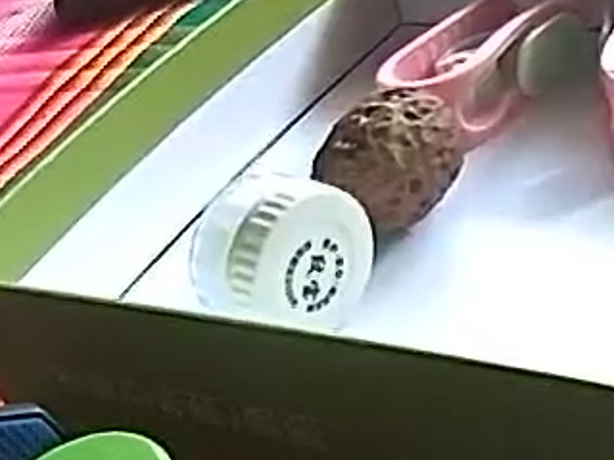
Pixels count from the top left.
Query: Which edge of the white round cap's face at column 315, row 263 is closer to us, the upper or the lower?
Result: the upper edge
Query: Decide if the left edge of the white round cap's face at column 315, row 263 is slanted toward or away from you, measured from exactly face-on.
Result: toward me
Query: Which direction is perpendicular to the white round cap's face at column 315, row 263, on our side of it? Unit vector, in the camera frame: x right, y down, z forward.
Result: [0.63, 0.21, -0.74]
